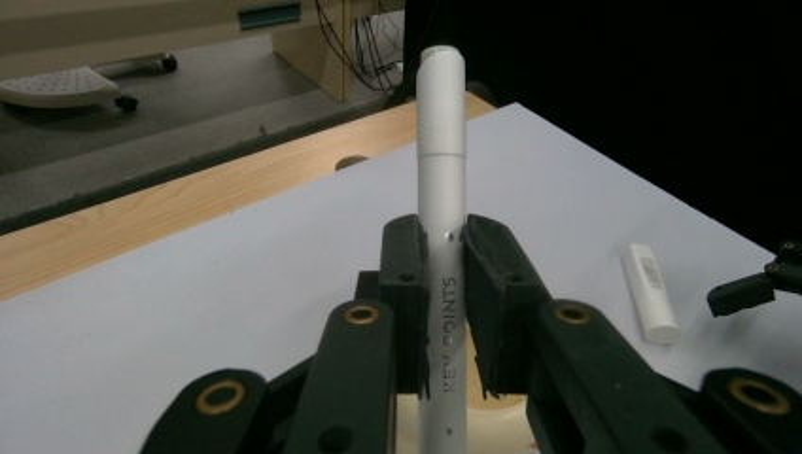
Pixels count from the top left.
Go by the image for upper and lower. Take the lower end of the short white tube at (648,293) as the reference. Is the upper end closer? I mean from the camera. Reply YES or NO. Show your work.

Ends: upper (634,243); lower (664,345)
Axis, lower to upper (right, down, forward): (0.20, -0.66, 0.72)
Result: NO

